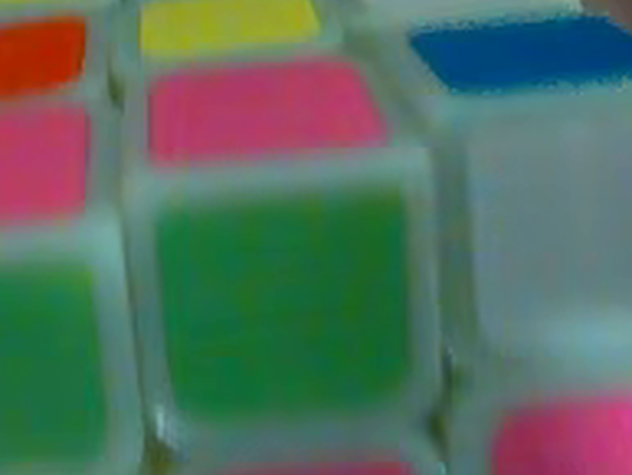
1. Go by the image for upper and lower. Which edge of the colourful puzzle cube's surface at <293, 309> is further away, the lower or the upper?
Lower.
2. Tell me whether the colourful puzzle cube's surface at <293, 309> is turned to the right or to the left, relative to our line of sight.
Right.
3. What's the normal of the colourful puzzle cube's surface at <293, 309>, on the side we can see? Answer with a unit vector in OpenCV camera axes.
(0.15, 0.43, -0.89)
